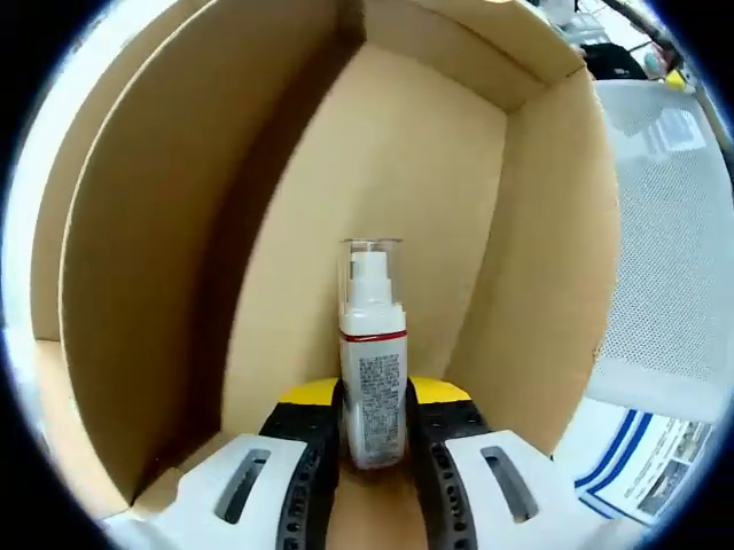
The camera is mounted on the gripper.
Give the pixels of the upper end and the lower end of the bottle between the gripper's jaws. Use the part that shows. <368, 239> and <376, 468>
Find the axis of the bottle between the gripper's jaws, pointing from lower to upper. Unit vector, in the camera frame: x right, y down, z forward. x=-0.03, y=-0.99, z=0.10
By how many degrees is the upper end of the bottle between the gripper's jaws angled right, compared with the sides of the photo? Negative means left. -2
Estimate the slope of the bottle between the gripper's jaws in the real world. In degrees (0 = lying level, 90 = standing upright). 9°
